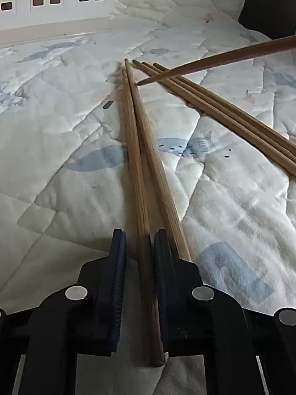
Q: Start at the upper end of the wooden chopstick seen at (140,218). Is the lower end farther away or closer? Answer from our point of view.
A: closer
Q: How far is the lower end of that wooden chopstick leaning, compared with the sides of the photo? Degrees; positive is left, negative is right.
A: -6
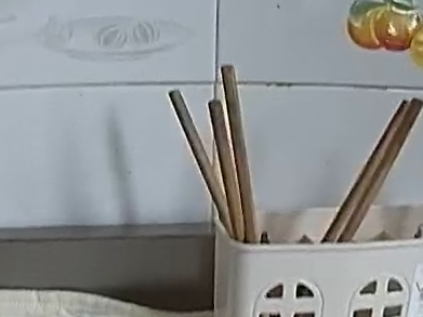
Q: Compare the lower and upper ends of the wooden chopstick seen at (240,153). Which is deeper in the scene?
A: lower
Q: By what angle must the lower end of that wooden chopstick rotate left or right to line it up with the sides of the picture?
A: turn it left by 8°
